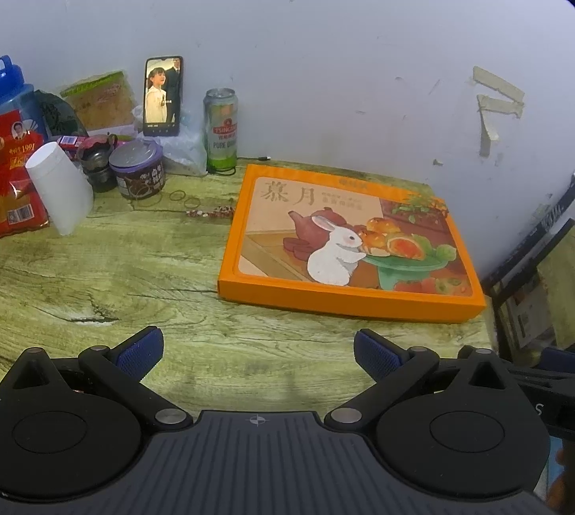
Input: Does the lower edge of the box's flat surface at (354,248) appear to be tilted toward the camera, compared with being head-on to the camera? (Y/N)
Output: Y
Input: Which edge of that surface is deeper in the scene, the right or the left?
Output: the right edge
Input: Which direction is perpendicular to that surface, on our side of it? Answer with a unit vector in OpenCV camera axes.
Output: (0.14, -0.63, -0.77)
